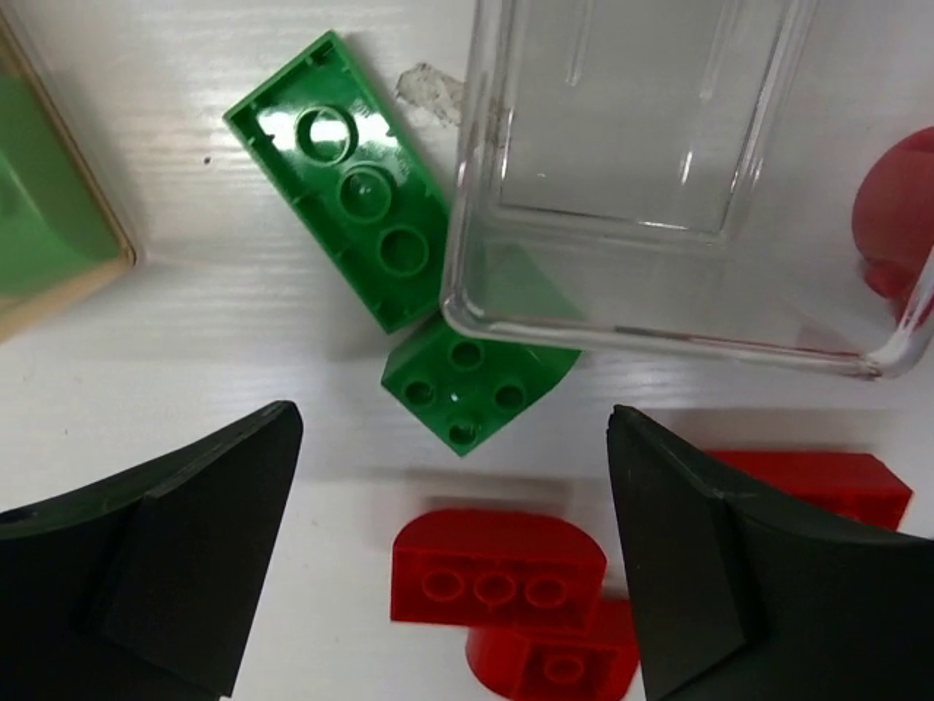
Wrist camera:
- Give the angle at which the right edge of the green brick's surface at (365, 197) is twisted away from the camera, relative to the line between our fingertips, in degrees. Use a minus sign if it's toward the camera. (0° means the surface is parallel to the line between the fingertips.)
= 1
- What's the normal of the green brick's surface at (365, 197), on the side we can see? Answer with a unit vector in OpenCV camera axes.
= (0.01, 0.38, -0.92)
